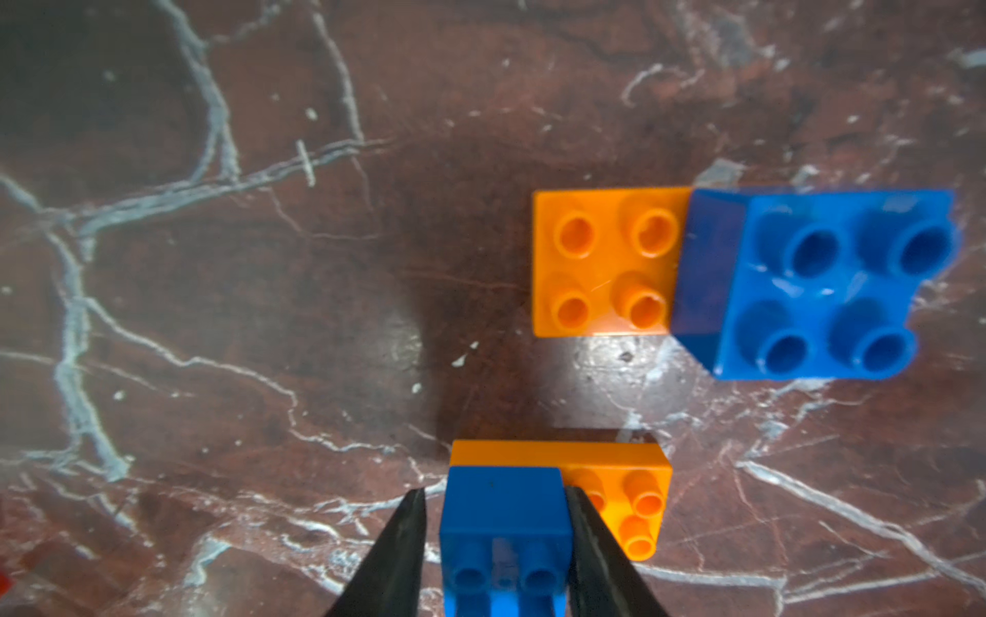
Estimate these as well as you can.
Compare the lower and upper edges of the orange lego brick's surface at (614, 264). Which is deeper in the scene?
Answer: The lower edge
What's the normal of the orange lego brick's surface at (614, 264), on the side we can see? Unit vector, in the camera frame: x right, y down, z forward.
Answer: x=-0.06, y=0.35, z=-0.94
